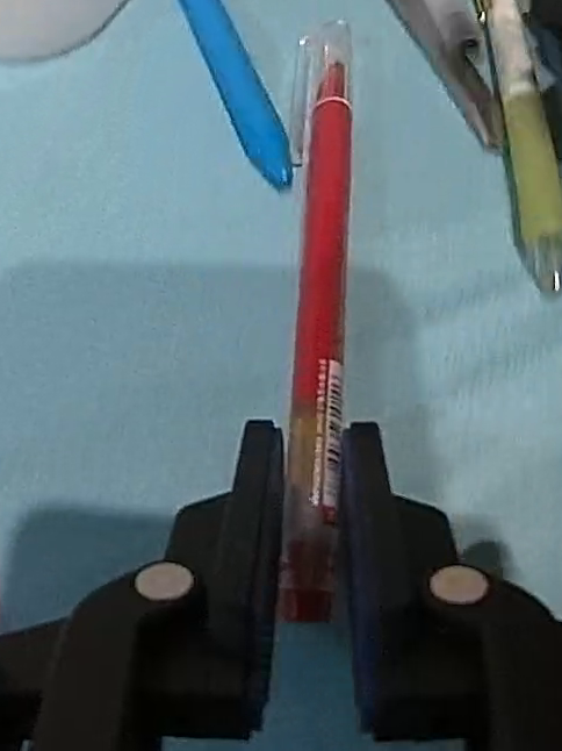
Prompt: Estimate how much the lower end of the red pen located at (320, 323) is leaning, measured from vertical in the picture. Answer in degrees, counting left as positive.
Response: 3

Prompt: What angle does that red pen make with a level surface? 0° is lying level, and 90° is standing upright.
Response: 0°

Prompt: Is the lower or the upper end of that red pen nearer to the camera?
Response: Lower

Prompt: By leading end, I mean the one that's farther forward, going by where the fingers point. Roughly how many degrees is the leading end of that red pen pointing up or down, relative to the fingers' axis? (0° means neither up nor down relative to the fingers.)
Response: Up by 44°

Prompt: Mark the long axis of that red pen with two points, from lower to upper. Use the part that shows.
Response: (307, 622) and (333, 23)

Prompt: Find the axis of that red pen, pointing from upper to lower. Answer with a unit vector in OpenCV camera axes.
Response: [-0.06, 0.92, -0.38]

